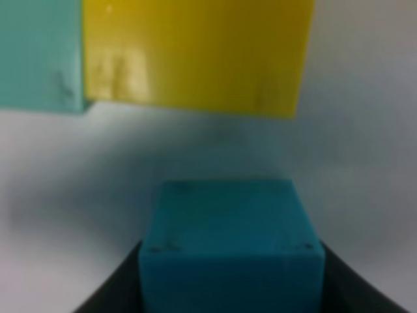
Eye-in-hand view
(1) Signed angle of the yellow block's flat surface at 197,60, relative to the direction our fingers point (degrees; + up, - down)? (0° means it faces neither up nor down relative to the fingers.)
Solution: 7
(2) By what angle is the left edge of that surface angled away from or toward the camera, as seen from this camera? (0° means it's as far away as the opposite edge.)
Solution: Away by 2 degrees.
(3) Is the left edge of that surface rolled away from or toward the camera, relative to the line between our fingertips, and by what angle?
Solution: Away by 1 degree.
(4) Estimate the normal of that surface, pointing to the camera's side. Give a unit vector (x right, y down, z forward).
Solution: [0.00, 0.26, -0.97]
